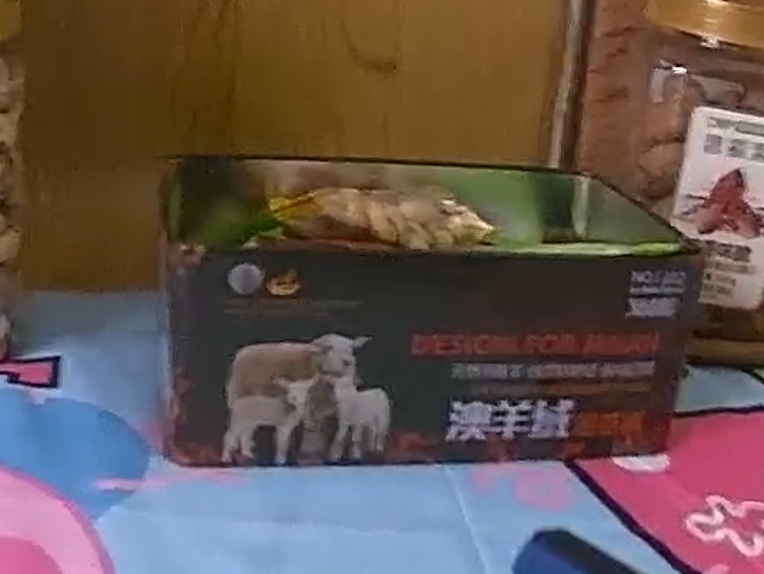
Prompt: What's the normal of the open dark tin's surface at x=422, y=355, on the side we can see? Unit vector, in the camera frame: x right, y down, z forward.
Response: (0.23, 0.35, -0.91)

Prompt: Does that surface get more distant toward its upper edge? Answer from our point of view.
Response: No

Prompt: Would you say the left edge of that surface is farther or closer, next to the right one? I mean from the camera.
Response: Closer

